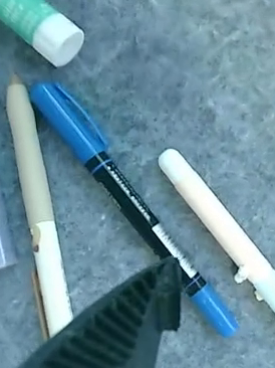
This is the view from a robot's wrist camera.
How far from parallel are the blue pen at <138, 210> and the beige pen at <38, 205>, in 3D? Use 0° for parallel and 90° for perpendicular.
26°
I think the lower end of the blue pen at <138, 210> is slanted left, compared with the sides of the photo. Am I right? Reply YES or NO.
NO
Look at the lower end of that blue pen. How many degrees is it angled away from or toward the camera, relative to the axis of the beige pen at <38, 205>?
0°
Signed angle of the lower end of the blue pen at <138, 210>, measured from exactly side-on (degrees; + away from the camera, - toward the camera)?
-5
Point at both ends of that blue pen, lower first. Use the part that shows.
<233, 333> and <38, 83>
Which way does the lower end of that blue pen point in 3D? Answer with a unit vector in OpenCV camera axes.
x=0.60, y=0.79, z=-0.13
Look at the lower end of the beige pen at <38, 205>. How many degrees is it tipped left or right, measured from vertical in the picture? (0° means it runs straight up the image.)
11° right
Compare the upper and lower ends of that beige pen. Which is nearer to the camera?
lower
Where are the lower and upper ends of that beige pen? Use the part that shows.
<61, 333> and <13, 75>
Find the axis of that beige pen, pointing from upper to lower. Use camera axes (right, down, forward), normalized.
x=0.20, y=0.97, z=-0.14
